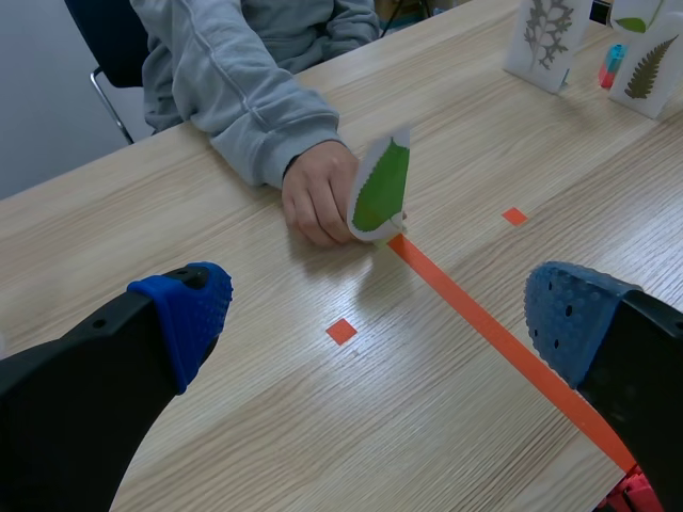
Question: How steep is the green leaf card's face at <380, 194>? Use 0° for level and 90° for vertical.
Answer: 88 degrees

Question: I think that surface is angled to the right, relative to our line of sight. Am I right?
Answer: yes

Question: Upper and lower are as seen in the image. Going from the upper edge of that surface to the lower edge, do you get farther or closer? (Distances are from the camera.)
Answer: farther

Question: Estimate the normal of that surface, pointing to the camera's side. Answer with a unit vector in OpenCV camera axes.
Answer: x=0.55, y=0.62, z=-0.57

